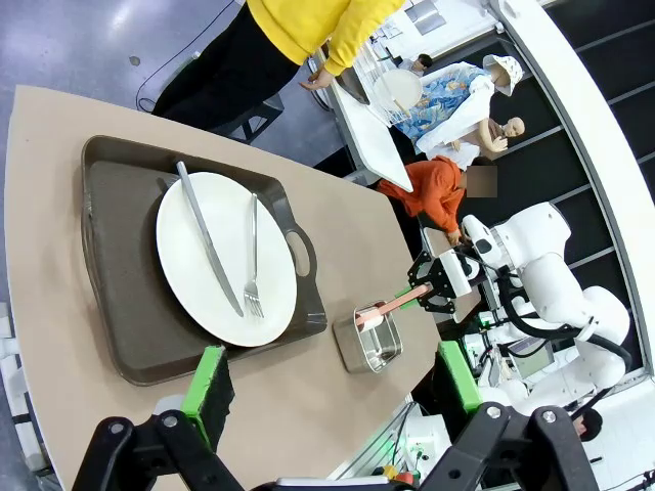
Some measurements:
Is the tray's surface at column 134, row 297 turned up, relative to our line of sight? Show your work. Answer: Normal (right, down, forward): (0.77, -0.36, -0.53)
Result: Yes.
